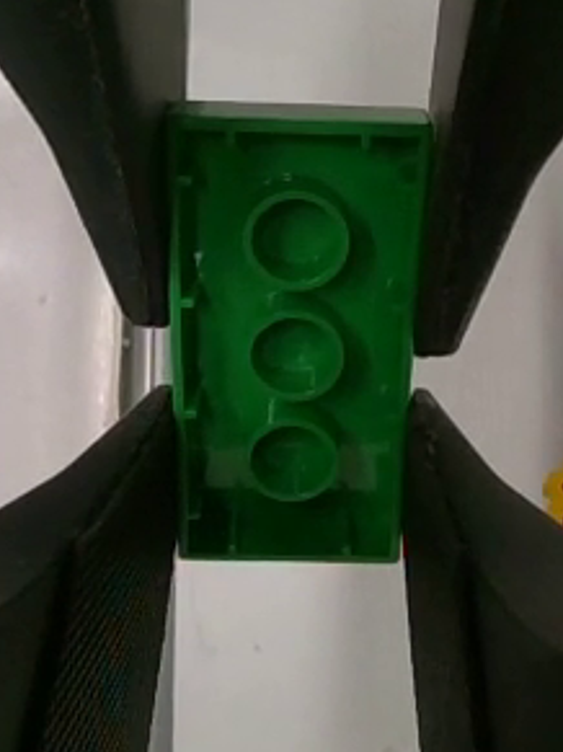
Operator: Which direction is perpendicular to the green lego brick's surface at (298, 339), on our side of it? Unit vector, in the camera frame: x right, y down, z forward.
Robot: x=-0.03, y=0.42, z=-0.91
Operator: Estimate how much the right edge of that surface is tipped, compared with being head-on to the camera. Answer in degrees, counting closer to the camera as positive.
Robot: 1
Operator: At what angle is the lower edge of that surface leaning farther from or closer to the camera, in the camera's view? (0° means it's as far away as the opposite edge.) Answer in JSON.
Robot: {"direction": "farther", "degrees": 23}
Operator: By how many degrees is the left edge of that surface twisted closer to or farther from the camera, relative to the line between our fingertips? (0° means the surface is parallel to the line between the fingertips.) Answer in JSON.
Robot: {"direction": "closer", "degrees": 1}
